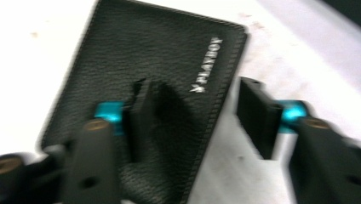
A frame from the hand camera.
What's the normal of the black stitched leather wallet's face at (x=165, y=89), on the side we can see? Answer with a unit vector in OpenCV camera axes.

[-0.19, -0.12, -0.97]

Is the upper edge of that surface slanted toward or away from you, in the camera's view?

away

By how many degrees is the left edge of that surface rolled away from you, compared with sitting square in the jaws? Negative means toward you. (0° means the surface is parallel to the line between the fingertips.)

11

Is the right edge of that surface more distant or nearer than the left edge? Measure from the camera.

nearer

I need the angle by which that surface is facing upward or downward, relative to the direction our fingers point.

24 degrees up

